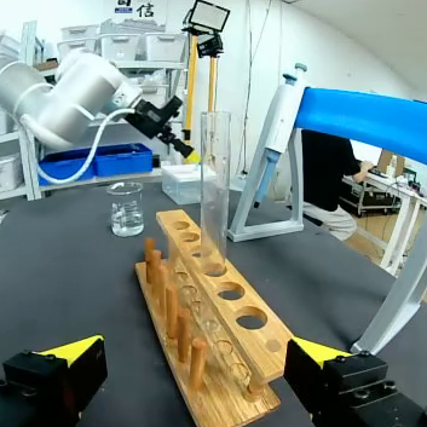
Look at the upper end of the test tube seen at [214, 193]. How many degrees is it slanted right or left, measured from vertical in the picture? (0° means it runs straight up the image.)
right by 1°

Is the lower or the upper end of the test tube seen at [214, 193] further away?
lower

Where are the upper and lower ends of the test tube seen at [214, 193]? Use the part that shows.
[215, 111] and [212, 275]

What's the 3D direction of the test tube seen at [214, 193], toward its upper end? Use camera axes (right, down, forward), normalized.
x=0.02, y=-0.93, z=-0.36

